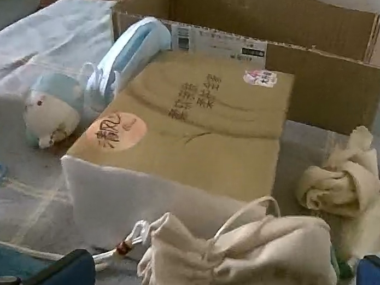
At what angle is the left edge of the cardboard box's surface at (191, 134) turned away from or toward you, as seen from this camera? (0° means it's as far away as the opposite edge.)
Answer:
Toward by 6°
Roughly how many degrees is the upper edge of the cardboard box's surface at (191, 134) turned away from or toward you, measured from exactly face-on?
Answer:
Away by 54°
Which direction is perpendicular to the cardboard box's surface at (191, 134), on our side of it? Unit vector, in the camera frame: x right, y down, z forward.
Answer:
x=0.06, y=-0.79, z=-0.60
